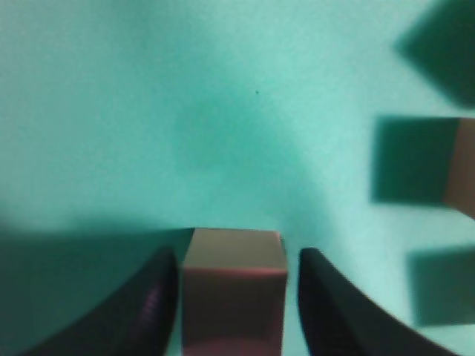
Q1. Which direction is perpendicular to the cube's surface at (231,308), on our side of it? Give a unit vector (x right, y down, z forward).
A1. (0.02, 0.26, -0.97)

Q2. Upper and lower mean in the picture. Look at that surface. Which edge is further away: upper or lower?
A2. the lower edge

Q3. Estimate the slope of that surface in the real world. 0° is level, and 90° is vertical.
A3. 5 degrees

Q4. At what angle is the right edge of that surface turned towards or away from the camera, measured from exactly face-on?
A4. 1 degree away from the camera

